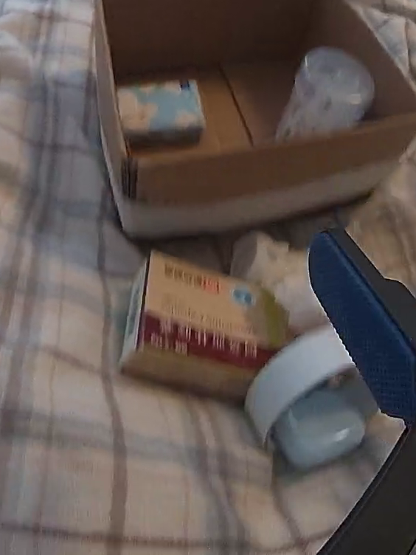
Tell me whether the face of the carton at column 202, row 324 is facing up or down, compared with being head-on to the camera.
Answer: up
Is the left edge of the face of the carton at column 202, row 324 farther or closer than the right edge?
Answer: closer
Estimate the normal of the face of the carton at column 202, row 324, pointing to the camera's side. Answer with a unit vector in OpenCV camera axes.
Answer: [0.46, -0.63, -0.62]
